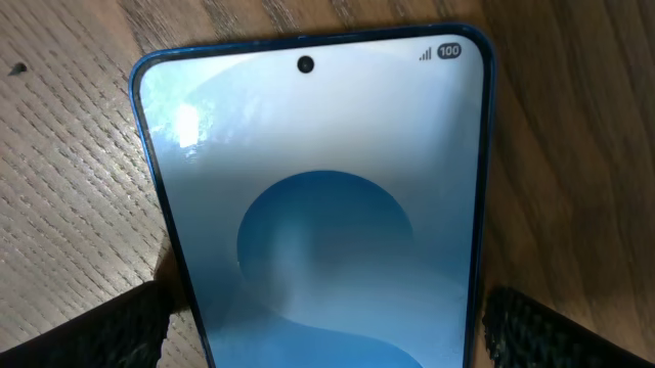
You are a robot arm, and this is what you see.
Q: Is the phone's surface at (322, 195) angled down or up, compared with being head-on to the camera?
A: down
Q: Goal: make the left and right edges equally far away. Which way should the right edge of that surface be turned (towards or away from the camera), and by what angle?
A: turn it 1° away from the camera
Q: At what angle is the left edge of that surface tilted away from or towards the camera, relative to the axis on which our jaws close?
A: 0°
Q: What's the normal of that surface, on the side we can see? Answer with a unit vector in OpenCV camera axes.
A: [-0.01, 0.33, -0.94]
